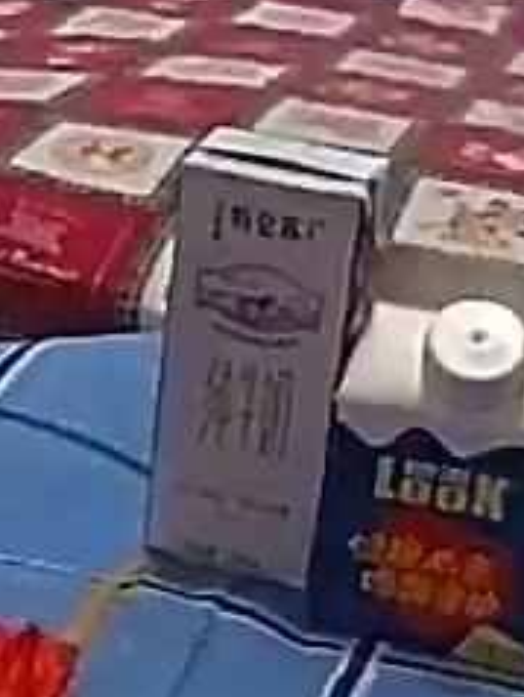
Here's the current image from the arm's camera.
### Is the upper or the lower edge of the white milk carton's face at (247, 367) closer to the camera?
upper

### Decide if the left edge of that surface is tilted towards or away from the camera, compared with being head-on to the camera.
away

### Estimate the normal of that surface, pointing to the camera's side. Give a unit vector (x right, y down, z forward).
(-0.28, 0.33, -0.90)

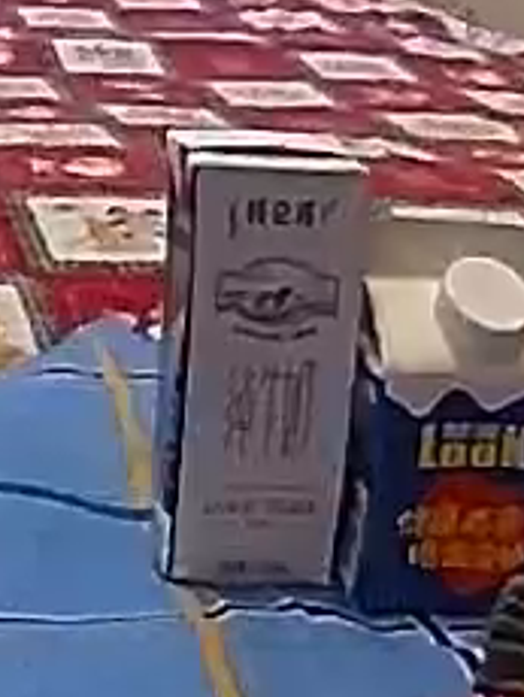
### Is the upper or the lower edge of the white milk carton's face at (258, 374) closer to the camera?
upper

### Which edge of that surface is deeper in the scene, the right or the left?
right

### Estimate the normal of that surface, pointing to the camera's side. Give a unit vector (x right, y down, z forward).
(0.23, 0.33, -0.92)

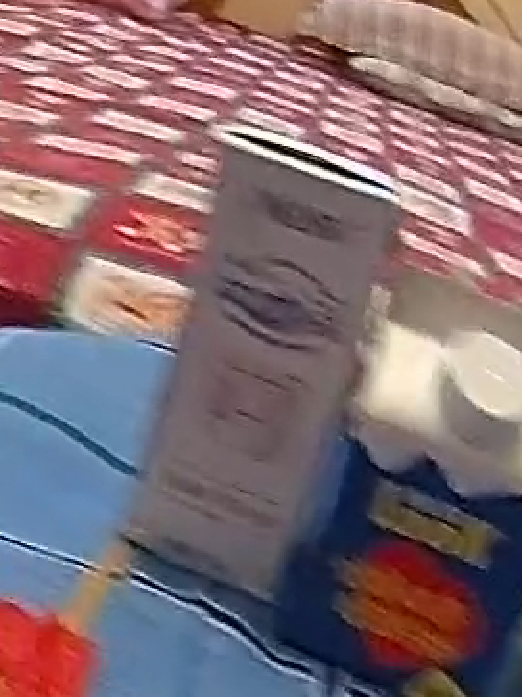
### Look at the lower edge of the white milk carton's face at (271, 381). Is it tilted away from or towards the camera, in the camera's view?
away

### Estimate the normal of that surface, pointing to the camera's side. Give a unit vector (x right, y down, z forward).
(-0.13, 0.25, -0.96)

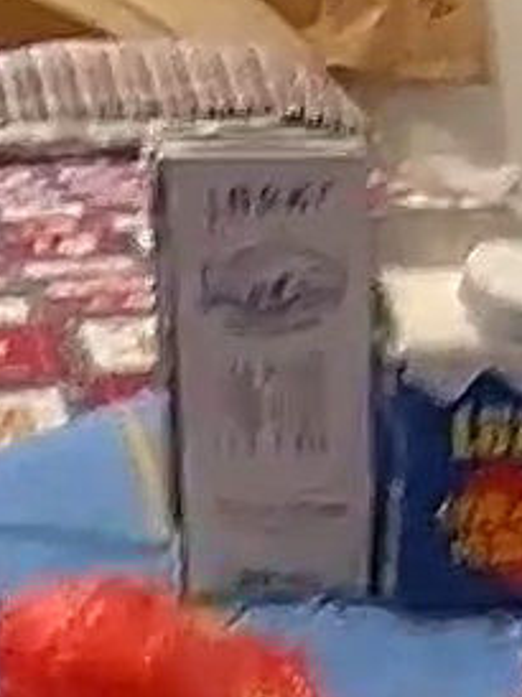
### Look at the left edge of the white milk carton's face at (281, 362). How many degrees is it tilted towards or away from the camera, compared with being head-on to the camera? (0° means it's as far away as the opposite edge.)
towards by 11 degrees

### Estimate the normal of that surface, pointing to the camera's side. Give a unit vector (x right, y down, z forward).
(0.17, 0.17, -0.97)

